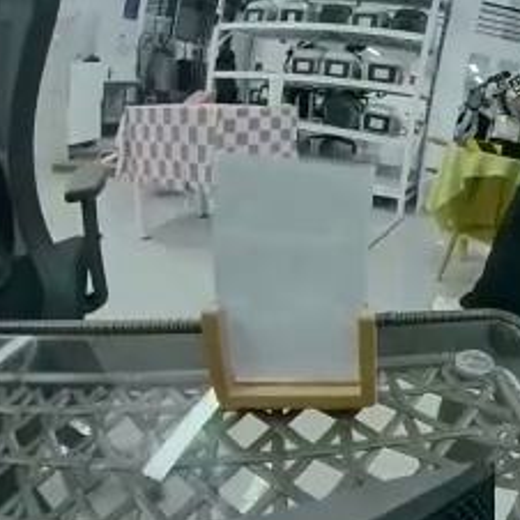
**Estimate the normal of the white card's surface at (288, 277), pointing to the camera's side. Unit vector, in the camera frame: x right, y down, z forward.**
x=-0.35, y=0.04, z=-0.94

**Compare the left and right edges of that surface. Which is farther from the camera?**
left

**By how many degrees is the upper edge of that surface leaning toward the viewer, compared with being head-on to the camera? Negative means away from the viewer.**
5

